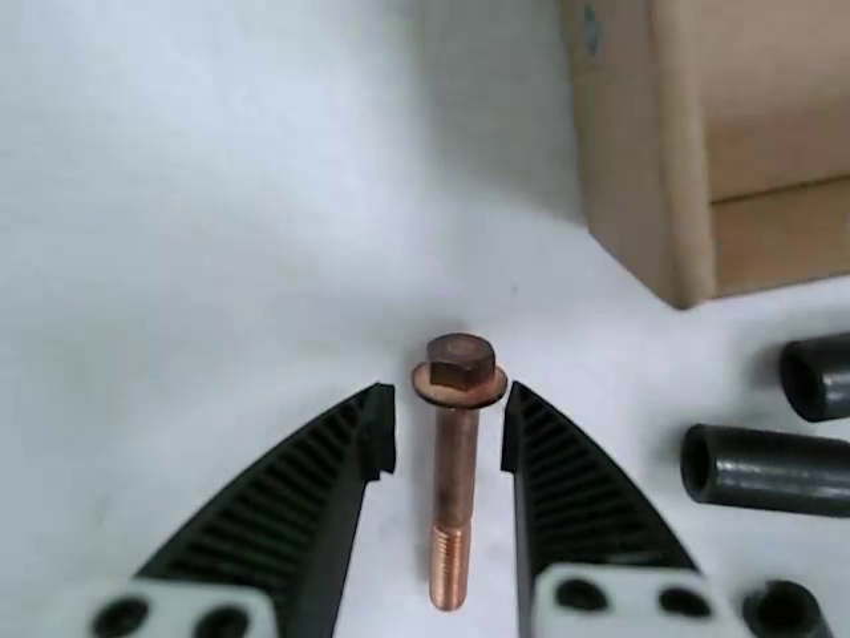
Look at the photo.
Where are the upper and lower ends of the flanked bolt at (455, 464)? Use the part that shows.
(463, 334) and (447, 611)
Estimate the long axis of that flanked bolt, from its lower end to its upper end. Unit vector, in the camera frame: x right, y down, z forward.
[0.01, -0.82, -0.58]
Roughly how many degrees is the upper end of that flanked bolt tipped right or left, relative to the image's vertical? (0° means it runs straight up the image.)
3° right
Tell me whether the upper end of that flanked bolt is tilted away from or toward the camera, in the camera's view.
toward the camera
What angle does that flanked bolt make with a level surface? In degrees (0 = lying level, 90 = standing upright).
17°
